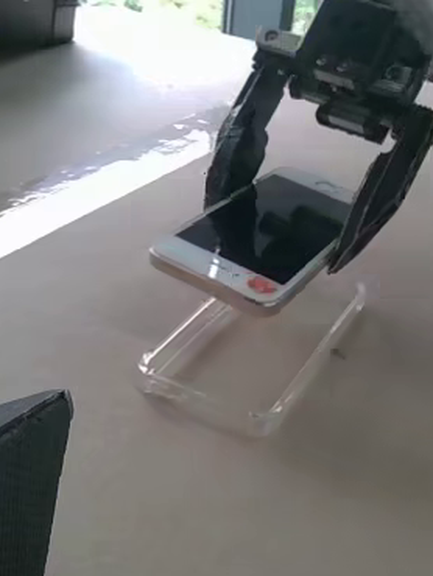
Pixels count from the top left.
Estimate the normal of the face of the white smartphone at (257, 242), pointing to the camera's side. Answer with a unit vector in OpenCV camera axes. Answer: x=0.08, y=-0.81, z=-0.58
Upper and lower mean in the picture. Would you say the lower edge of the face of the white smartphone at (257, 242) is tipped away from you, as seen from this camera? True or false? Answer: False.
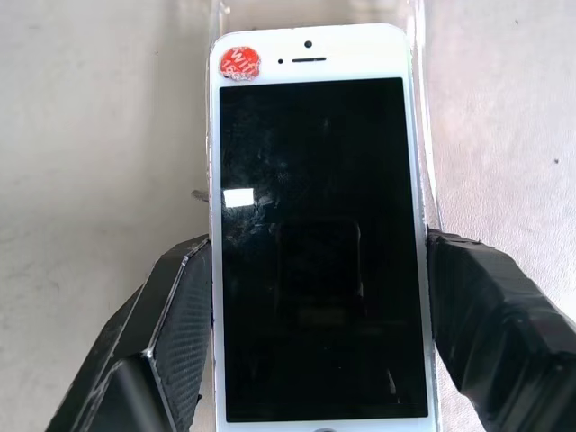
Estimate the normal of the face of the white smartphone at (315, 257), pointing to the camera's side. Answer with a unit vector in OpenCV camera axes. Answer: x=-0.04, y=-0.15, z=-0.99
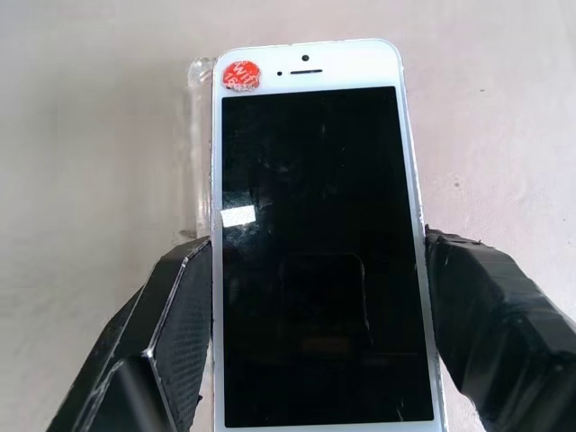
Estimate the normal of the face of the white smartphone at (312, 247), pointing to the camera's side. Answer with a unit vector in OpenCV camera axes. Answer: x=-0.05, y=-0.28, z=-0.96
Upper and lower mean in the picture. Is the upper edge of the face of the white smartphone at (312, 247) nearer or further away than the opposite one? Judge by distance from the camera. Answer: Further away.
